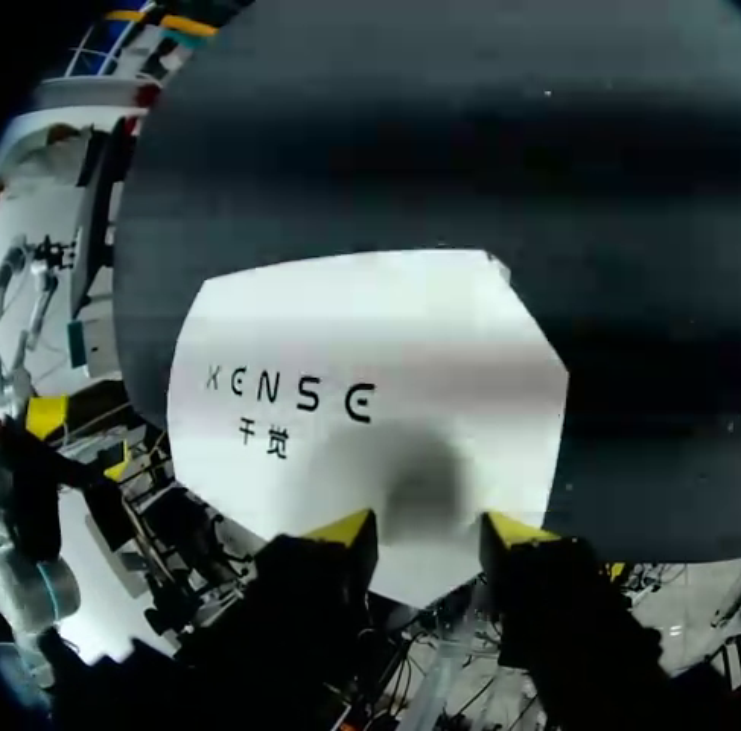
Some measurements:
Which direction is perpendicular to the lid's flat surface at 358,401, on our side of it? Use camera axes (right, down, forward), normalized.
[-0.47, -0.12, -0.87]

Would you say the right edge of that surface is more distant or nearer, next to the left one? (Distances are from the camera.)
nearer

